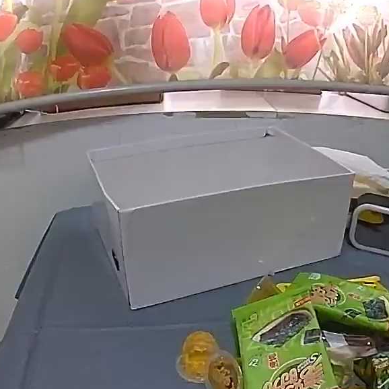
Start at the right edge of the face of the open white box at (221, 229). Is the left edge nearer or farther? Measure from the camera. Nearer.
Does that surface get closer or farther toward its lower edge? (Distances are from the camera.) Farther.
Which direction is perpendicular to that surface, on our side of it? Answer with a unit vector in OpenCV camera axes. [0.37, 0.38, -0.85]
